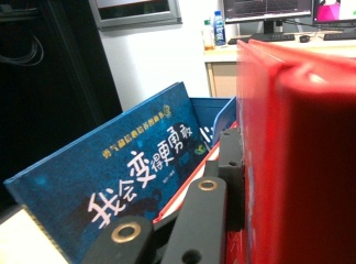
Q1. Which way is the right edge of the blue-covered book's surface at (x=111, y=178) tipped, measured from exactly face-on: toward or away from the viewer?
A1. Away from the viewer.

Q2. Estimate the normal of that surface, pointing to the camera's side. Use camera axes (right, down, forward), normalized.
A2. [0.78, -0.08, -0.62]

